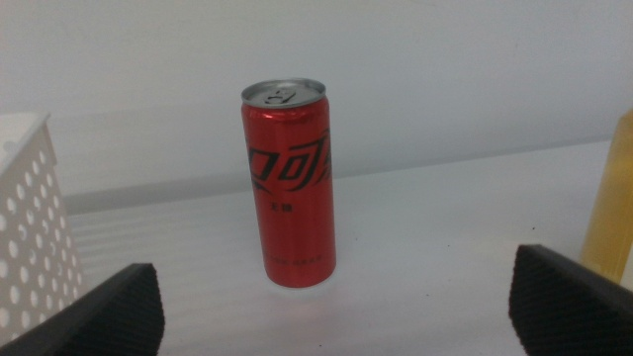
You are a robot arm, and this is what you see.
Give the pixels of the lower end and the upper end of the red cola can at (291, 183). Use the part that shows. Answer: (302, 287) and (281, 79)
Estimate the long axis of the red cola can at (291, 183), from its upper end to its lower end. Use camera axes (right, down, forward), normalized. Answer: (0.06, 0.87, 0.49)
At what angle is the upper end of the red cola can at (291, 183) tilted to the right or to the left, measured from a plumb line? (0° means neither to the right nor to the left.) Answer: 0°
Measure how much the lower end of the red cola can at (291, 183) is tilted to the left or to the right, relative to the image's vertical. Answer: Right by 6°
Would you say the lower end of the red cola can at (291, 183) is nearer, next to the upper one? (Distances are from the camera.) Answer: Nope
